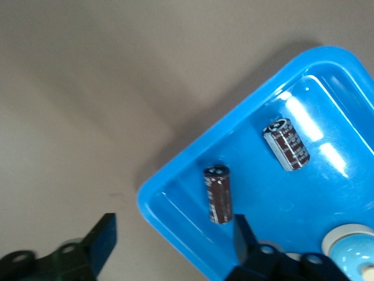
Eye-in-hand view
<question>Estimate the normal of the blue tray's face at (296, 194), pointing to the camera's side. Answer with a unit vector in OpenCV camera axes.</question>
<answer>(-0.14, 0.32, -0.94)</answer>
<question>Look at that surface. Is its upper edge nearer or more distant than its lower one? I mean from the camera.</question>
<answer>nearer</answer>
